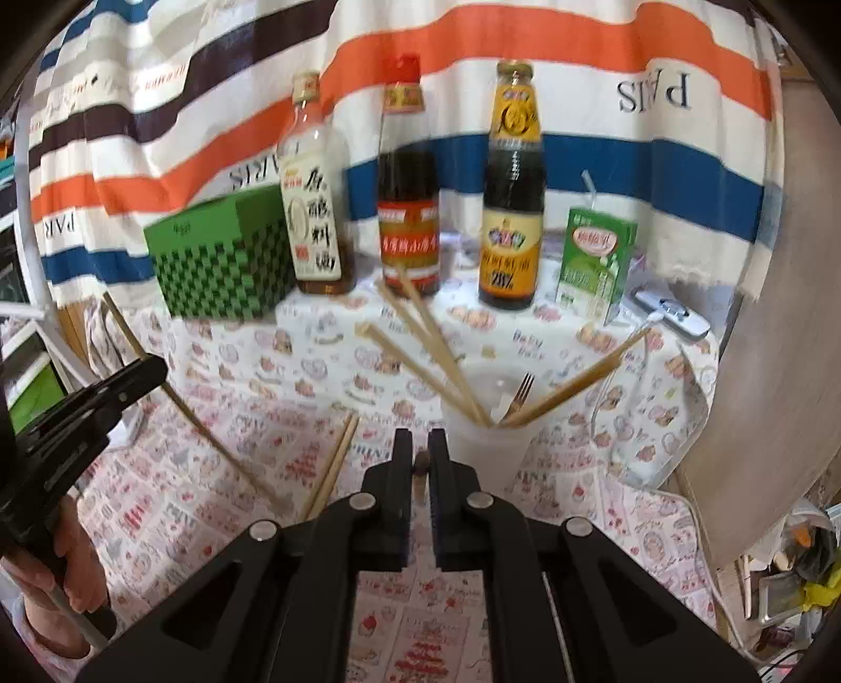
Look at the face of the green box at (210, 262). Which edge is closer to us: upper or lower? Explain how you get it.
Normal (right, down, forward): (-0.15, 0.58, -0.80)
Result: Upper
